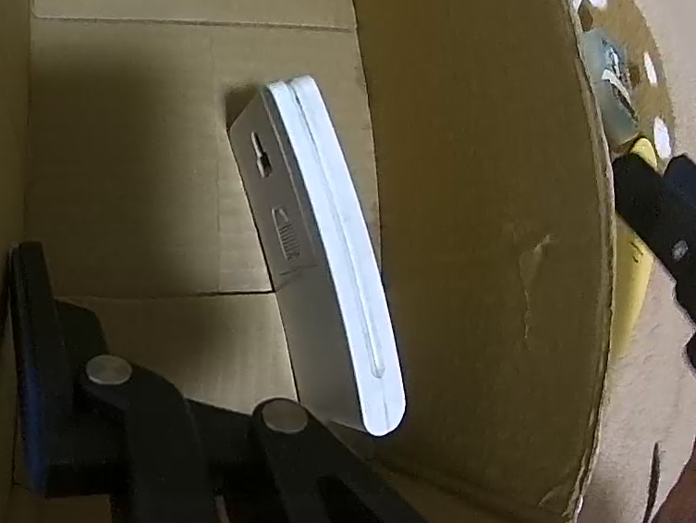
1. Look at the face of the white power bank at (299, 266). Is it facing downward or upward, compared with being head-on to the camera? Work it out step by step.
Normal (right, down, forward): (-0.81, 0.31, -0.50)
Result: down
